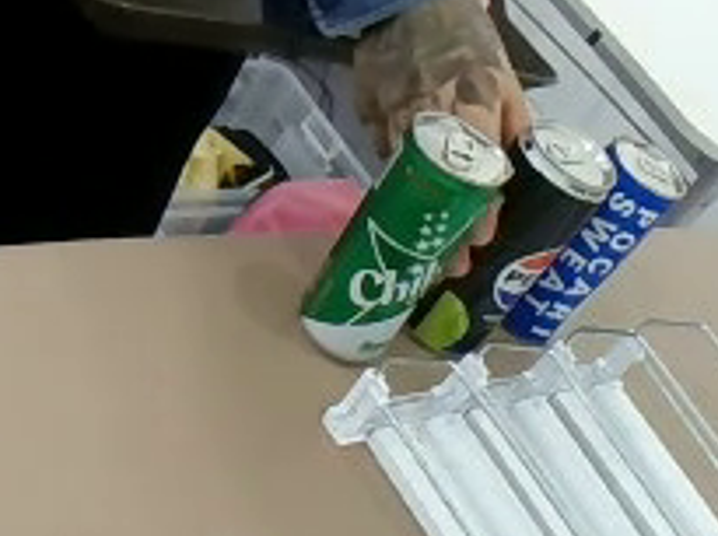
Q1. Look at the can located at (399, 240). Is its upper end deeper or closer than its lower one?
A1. Closer.

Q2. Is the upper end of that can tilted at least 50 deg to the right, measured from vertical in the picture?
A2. No.

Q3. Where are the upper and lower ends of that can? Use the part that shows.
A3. (472, 128) and (328, 353)

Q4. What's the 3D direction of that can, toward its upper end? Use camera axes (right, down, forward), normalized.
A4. [0.44, -0.72, -0.54]

